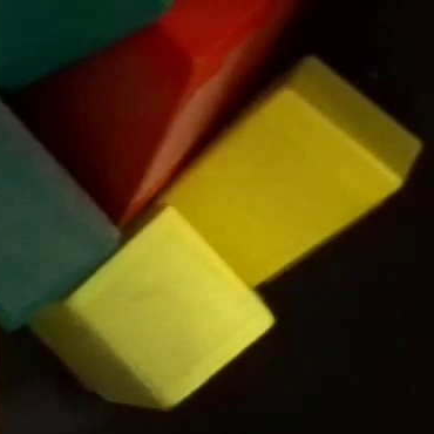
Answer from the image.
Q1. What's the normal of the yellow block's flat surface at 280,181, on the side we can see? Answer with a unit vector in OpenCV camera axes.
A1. x=-0.05, y=0.29, z=-0.96

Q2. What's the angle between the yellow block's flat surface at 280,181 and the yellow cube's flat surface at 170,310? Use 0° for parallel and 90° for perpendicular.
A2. 29°

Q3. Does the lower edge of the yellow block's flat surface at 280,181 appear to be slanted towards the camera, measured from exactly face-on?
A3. Nope

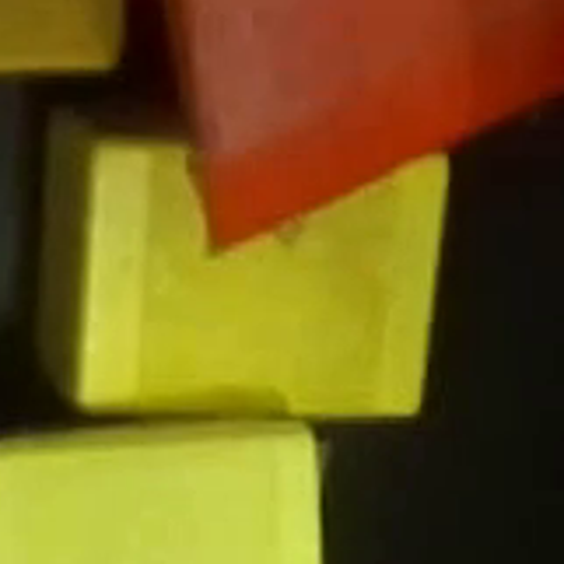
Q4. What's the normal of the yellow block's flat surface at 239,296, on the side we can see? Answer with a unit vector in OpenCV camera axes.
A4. x=0.35, y=0.34, z=-0.87

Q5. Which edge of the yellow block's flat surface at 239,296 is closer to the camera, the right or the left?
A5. Left

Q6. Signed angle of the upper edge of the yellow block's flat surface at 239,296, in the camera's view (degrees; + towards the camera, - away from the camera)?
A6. 21

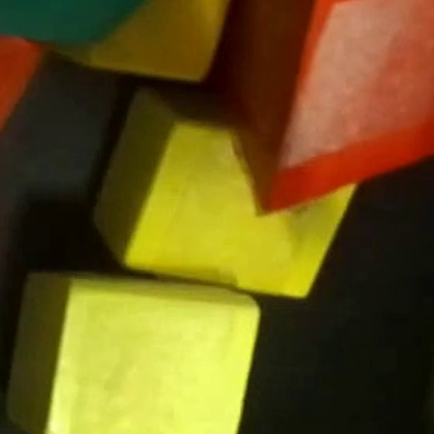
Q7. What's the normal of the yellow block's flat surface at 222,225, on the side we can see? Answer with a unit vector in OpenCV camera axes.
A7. x=0.31, y=0.49, z=-0.81

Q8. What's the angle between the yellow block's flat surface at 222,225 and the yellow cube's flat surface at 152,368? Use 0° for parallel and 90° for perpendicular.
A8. 15°

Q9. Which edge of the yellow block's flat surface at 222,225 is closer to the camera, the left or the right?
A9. Left

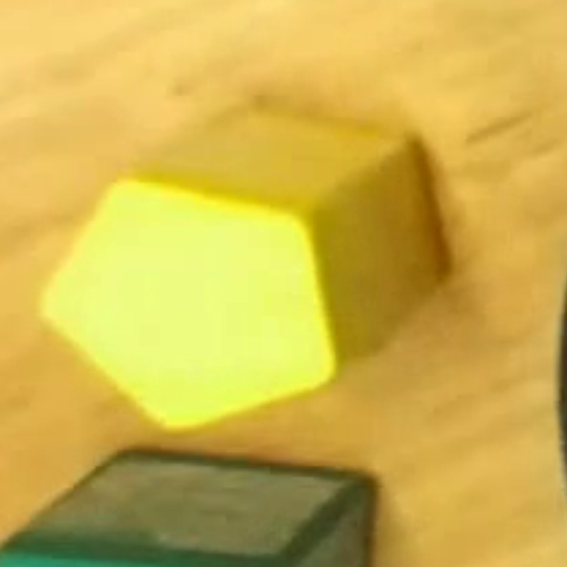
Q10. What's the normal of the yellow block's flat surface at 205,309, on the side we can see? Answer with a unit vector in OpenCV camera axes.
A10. x=-0.40, y=0.33, z=-0.86

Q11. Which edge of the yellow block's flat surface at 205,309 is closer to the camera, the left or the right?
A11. Right

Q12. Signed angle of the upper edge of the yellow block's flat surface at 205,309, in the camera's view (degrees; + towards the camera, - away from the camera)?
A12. 22

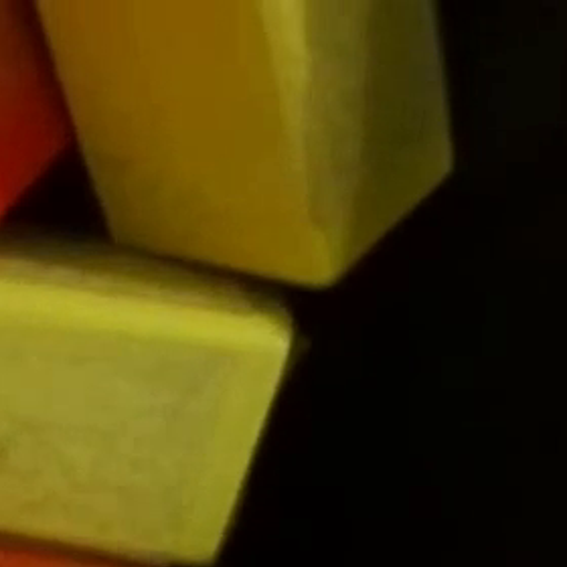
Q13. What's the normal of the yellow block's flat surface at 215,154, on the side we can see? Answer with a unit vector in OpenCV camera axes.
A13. x=-0.32, y=0.57, z=-0.76

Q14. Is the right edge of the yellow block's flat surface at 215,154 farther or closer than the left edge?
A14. Closer

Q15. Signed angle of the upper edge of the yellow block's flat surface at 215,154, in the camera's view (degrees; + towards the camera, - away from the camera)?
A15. 33

